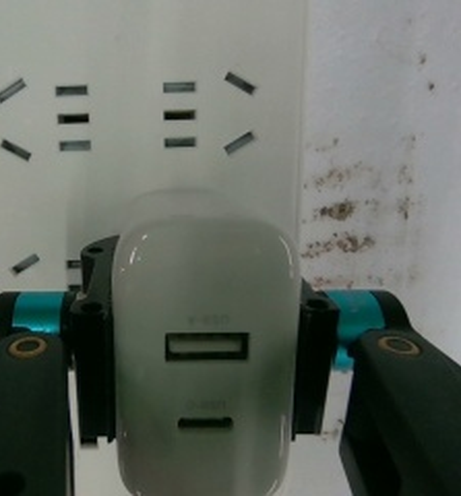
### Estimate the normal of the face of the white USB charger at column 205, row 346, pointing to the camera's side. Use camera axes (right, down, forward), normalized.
x=0.17, y=0.18, z=-0.97

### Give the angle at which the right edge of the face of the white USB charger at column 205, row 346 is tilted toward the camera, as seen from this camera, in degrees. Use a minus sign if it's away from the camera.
-7

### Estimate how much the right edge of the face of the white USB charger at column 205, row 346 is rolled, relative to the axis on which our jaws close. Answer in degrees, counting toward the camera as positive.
2

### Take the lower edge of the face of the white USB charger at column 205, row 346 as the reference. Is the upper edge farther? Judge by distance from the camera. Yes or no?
no

